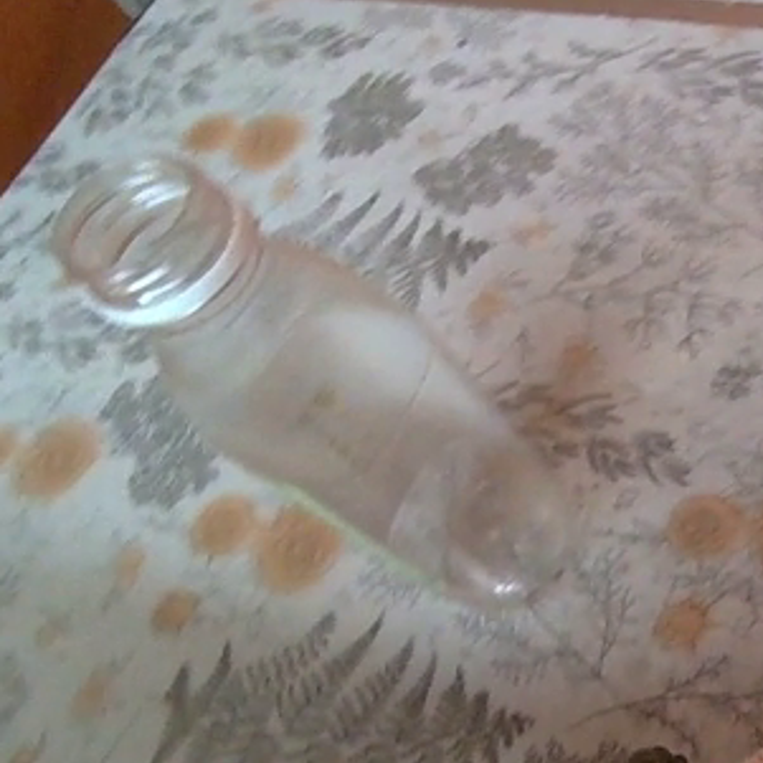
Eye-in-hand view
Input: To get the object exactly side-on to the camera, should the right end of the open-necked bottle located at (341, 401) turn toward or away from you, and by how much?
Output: Turn it 47° toward me.
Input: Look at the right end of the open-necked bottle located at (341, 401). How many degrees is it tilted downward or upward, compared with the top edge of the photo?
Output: 40° downward.
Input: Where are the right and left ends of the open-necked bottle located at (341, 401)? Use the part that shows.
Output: (555, 579) and (81, 185)
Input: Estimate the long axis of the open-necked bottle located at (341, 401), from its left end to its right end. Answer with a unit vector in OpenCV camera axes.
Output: (0.51, 0.50, 0.70)
